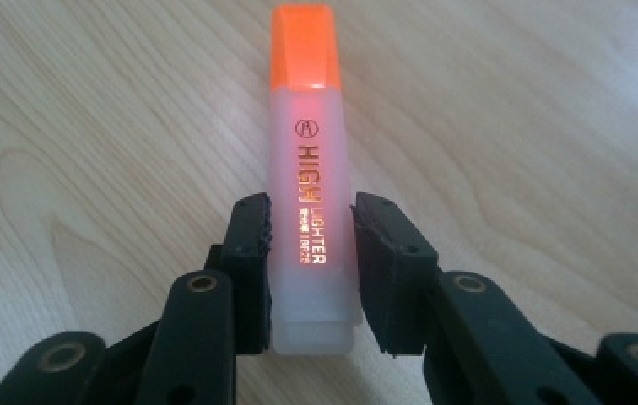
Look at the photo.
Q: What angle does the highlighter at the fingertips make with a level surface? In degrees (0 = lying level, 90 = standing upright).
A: 2 deg
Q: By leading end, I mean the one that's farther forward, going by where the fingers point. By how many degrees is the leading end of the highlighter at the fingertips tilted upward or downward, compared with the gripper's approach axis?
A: 52 deg upward
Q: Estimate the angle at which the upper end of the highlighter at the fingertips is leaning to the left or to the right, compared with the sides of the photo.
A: 1 deg to the left
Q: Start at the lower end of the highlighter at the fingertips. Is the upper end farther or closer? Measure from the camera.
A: farther
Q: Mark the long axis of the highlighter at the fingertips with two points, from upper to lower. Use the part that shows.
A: x=305, y=4 and x=311, y=353
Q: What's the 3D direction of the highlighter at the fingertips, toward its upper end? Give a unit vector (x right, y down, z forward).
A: [-0.03, -0.94, 0.34]
